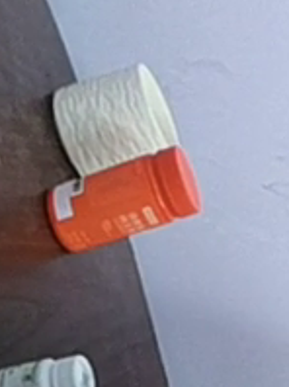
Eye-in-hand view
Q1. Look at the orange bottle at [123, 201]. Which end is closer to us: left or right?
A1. The right end

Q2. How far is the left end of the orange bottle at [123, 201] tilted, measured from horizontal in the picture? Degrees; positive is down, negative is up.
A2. 20

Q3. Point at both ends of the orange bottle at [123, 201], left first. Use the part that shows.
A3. [53, 228] and [193, 176]

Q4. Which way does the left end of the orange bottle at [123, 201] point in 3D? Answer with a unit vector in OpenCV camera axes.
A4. x=-0.91, y=0.34, z=0.25

